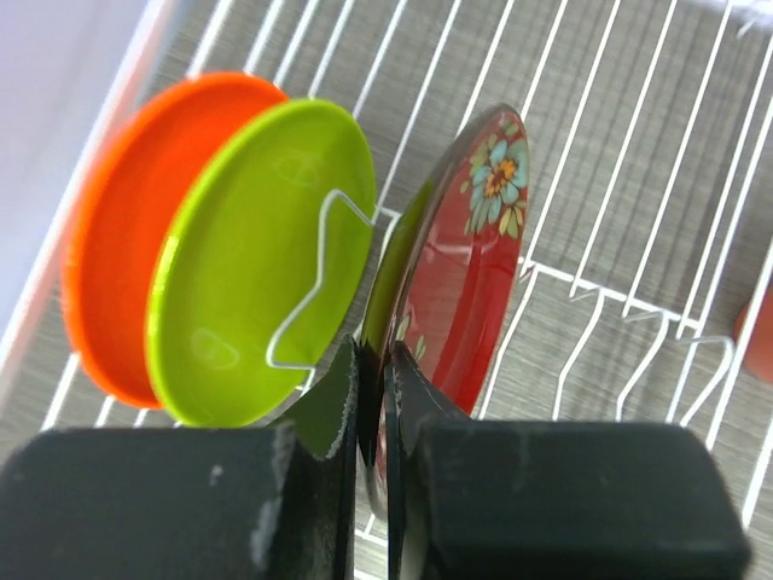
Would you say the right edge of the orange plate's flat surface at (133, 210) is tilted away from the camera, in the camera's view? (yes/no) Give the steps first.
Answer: Normal (right, down, forward): [0.78, 0.33, -0.53]
Result: Yes
